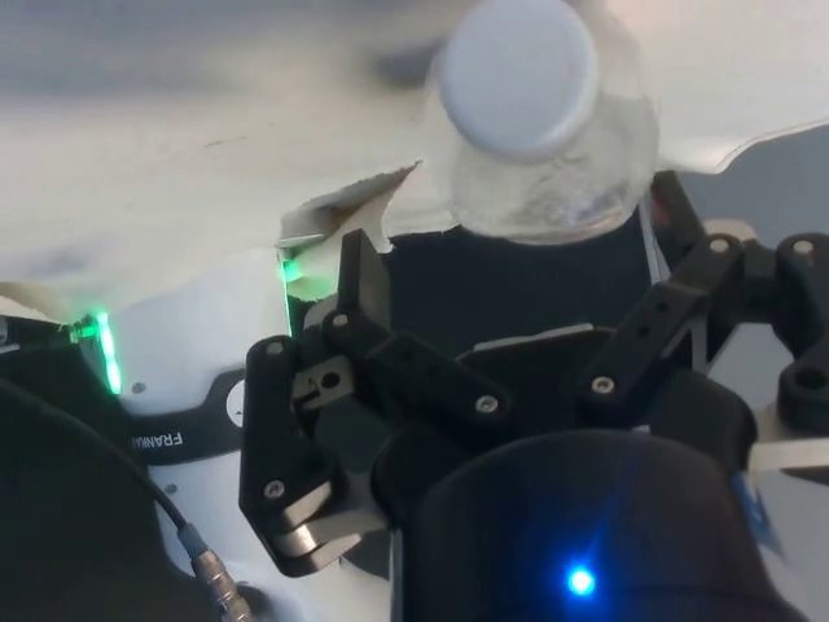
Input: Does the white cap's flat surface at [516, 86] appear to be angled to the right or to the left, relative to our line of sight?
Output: To the left
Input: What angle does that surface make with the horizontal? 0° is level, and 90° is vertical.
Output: 89°
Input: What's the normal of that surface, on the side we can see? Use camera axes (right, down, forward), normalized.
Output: [-0.28, 0.10, -0.95]
